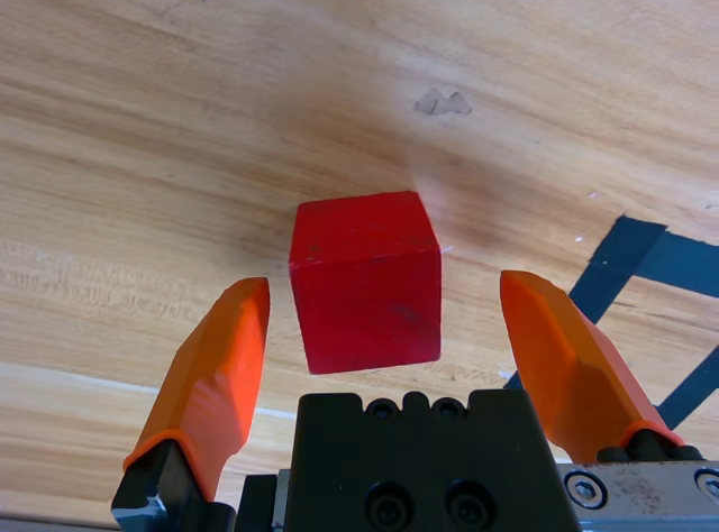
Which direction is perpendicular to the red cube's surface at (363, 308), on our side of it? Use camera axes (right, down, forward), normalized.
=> (0.06, 0.52, -0.85)
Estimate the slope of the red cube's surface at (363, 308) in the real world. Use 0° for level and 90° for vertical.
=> 0°
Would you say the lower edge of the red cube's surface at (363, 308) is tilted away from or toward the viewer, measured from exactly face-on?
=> away
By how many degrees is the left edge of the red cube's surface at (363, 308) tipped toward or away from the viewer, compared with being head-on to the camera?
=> toward by 5°
